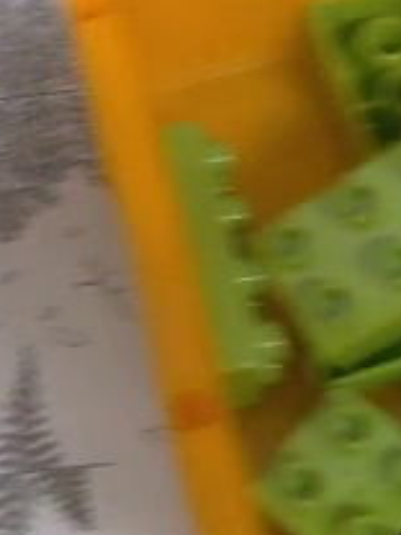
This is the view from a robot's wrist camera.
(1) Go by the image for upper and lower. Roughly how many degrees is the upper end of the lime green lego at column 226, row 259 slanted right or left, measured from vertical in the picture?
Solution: 14° left
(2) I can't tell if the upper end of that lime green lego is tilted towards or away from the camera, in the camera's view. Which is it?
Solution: Away
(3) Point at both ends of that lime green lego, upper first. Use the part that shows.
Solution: column 191, row 120 and column 262, row 402
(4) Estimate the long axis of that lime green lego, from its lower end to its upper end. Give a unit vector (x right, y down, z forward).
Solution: [-0.20, -0.91, 0.37]
